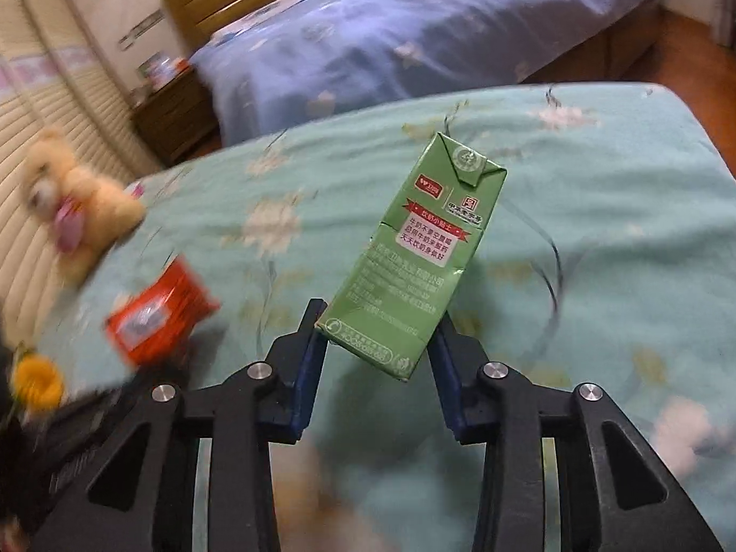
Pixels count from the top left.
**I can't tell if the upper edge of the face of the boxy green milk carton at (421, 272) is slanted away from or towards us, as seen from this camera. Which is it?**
Away

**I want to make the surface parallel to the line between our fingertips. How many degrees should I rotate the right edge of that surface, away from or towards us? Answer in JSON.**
{"turn": "none", "degrees": 0}

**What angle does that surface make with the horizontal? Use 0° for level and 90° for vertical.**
31 deg

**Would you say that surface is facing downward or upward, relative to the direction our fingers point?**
Up

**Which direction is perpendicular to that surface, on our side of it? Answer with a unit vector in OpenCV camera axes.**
x=0.00, y=-0.19, z=-0.98

